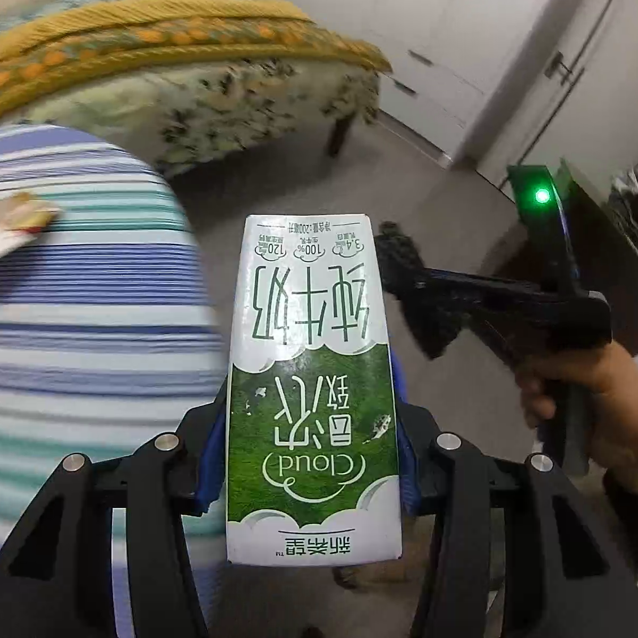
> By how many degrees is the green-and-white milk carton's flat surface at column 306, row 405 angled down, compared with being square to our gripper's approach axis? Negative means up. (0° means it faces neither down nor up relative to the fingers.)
-43
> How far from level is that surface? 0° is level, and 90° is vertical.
19°.
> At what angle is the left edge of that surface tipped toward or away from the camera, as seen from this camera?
2° away from the camera.
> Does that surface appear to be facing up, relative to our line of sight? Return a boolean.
True
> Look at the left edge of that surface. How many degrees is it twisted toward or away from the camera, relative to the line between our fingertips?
2° away from the camera.
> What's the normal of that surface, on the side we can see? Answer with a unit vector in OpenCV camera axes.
x=0.01, y=-0.42, z=-0.91
